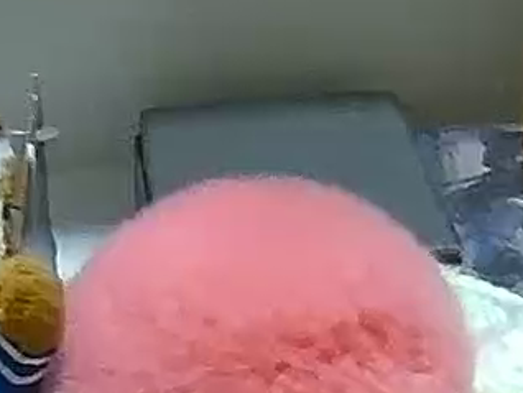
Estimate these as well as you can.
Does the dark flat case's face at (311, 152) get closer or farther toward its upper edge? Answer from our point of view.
Farther.
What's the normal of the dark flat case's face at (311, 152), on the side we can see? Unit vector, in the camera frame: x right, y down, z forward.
x=0.05, y=-0.78, z=-0.62
